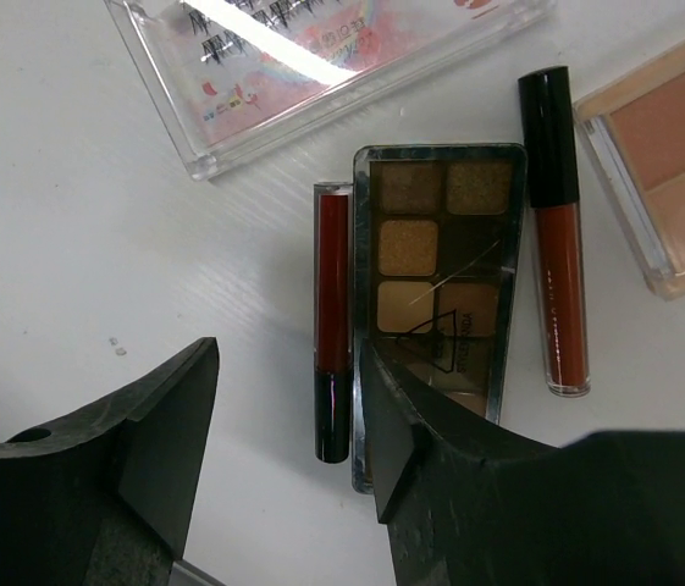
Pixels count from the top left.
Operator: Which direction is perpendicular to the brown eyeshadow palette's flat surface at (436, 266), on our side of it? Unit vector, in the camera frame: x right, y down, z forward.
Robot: x=-0.11, y=0.31, z=-0.95
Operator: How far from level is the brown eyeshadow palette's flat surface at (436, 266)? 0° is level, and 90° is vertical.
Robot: 1 degree
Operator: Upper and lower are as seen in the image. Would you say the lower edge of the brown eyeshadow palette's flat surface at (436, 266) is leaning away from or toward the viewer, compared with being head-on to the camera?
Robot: away
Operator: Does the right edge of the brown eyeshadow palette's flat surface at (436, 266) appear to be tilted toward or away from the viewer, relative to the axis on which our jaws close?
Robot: toward
